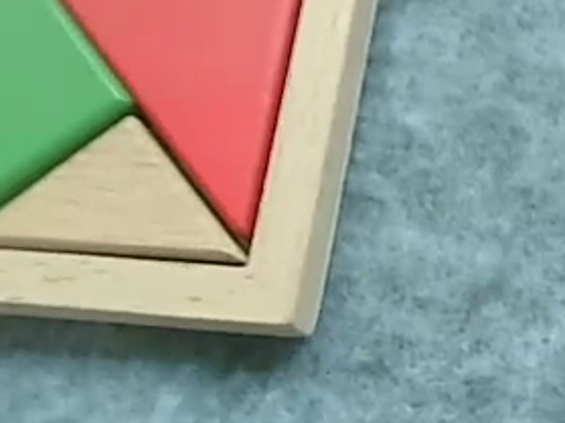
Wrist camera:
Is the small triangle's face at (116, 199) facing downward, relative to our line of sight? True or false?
False

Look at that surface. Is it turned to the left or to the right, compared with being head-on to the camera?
Left

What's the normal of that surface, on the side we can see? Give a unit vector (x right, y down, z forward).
(-0.38, -0.36, -0.85)

